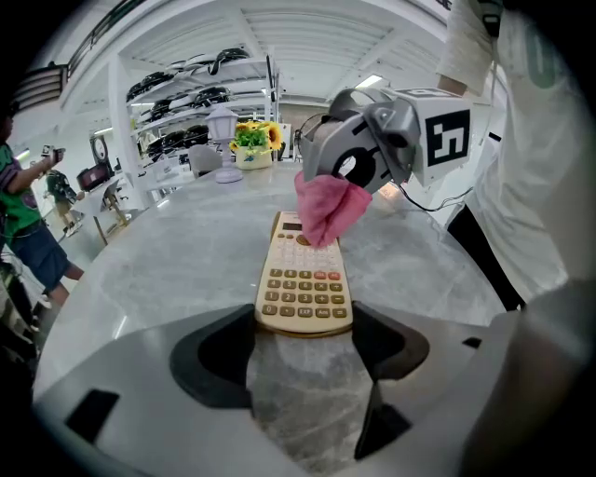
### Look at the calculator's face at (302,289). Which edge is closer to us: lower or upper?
lower

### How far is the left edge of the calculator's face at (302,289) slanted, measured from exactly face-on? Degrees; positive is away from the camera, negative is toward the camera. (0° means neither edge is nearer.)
-5

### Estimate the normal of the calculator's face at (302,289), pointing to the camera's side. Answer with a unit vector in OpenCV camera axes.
x=0.06, y=-0.75, z=-0.66

